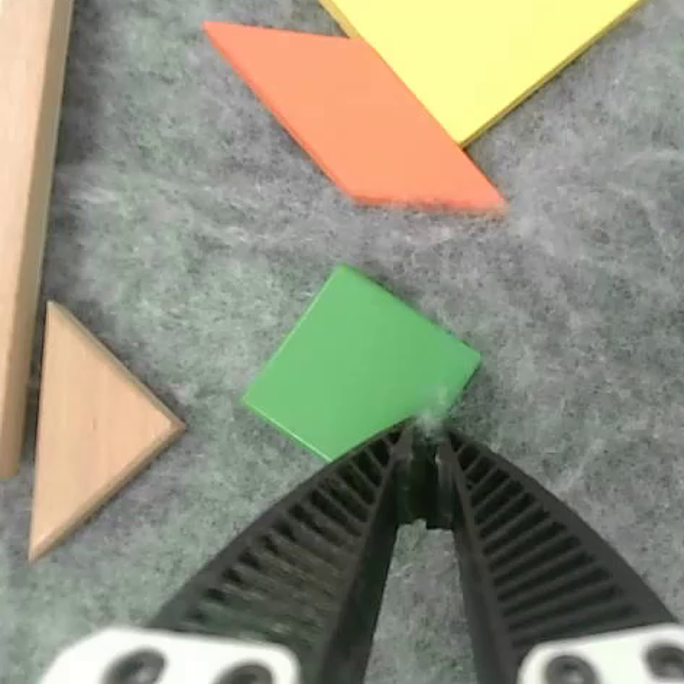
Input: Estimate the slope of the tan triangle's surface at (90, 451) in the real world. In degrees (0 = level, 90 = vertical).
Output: 4°.
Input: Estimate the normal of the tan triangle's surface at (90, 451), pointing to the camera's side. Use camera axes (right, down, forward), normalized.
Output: (-0.05, -0.06, -1.00)
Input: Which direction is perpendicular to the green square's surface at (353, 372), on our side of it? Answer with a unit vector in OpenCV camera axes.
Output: (-0.09, -0.13, -0.99)
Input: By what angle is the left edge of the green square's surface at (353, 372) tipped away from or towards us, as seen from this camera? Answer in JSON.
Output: {"direction": "away", "degrees": 4}
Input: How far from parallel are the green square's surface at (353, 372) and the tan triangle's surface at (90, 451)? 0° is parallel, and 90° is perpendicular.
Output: 5°.
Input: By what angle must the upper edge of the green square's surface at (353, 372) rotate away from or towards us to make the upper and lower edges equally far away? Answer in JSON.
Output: {"turn": "towards", "degrees": 5}
